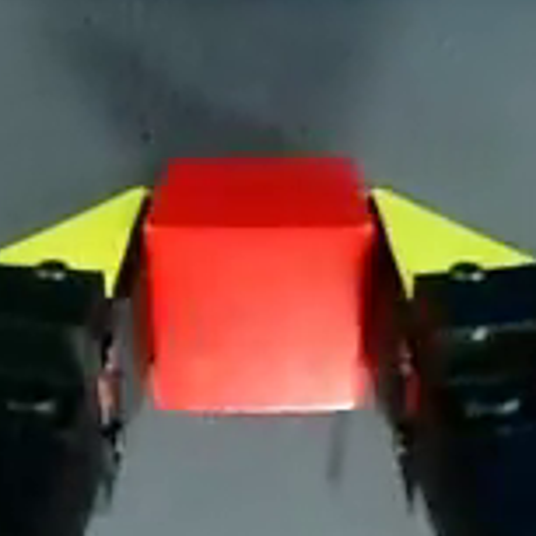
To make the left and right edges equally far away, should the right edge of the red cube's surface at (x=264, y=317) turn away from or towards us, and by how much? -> Turn it 7° away from us.
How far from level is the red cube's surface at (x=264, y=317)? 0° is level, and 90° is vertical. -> 10°.
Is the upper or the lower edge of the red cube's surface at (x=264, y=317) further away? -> The lower edge.
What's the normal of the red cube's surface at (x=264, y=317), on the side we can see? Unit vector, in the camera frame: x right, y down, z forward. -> (-0.11, 0.32, -0.94)
